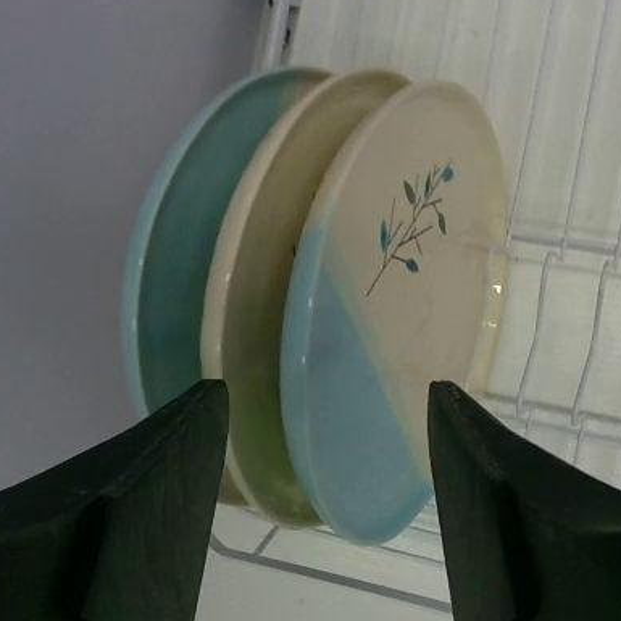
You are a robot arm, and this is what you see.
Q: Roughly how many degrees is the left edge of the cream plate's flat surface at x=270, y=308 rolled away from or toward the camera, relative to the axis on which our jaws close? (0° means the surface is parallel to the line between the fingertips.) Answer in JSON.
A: {"direction": "toward", "degrees": 45}
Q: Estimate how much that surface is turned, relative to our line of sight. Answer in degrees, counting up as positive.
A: -9
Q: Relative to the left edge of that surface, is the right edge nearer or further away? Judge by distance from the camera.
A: further away
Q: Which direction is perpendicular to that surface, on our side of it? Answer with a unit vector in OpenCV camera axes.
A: [0.66, 0.12, -0.74]
